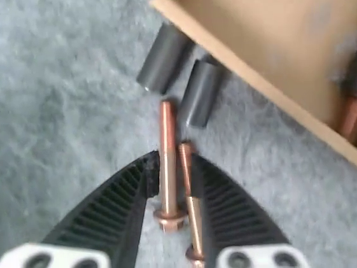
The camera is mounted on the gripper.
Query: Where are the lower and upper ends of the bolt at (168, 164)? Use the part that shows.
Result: (169, 232) and (166, 101)
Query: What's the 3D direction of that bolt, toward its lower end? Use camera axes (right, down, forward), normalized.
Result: (0.02, 0.98, 0.21)
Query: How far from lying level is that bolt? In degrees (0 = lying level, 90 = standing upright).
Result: 0 deg
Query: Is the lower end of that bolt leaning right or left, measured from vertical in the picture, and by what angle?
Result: 1 deg right
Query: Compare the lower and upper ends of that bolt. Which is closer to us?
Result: upper
